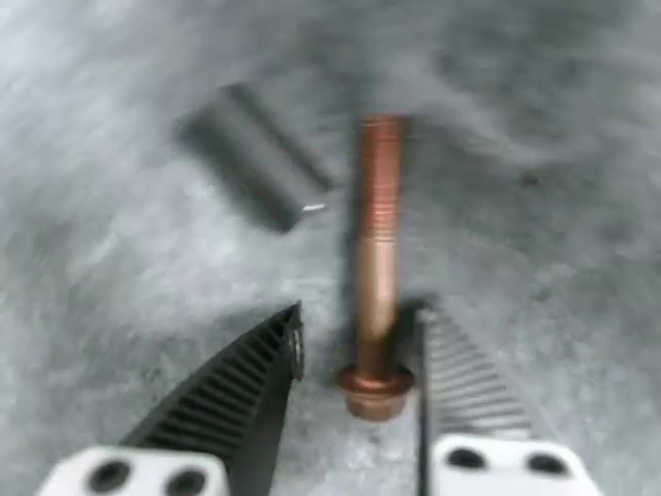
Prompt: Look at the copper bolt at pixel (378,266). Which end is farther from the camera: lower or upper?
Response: The lower end.

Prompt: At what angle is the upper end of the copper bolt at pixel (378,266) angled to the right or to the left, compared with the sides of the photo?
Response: 2° to the right.

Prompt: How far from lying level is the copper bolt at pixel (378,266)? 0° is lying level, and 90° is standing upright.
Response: 5°.

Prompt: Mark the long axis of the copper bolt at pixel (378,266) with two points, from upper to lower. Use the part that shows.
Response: (384,116) and (371,420)

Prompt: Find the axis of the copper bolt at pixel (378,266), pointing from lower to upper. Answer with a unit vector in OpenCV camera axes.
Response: x=0.03, y=-0.99, z=-0.16

